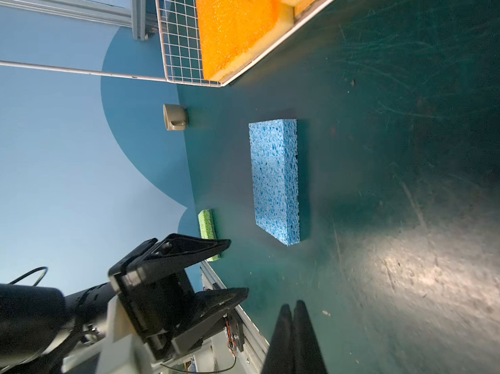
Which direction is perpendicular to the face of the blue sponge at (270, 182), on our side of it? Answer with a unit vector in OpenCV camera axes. (-0.89, 0.16, -0.42)
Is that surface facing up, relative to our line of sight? No
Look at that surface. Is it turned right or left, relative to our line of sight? Left
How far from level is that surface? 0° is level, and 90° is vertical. 2 degrees
